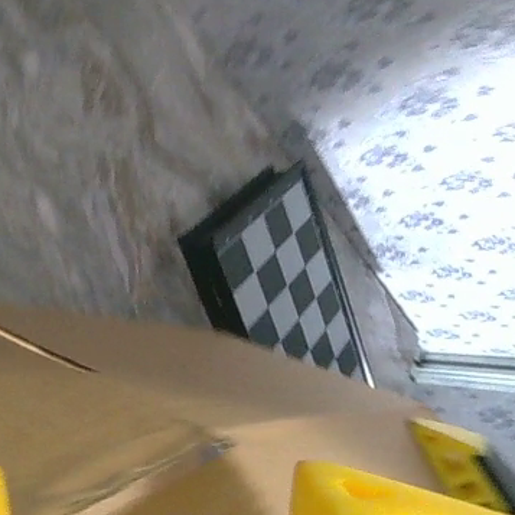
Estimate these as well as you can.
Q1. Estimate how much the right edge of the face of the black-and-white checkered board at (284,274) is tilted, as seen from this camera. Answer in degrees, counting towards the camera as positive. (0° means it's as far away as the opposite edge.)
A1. -57

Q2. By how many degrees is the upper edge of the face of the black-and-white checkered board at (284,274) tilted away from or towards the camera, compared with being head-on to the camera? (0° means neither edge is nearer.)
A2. away by 3 degrees

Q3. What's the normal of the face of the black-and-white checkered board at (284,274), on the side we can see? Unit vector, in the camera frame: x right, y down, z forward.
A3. [0.81, -0.05, -0.58]

